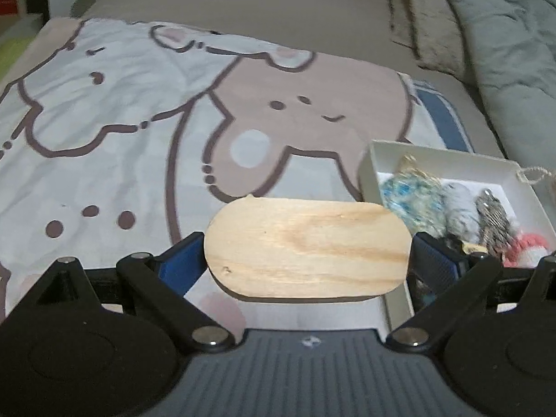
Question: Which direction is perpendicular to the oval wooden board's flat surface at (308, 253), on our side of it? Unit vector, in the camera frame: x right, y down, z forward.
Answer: [0.04, -0.47, -0.88]

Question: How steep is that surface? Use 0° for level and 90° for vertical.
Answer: 12°.

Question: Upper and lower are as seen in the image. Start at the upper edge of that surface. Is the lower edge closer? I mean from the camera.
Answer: Yes.

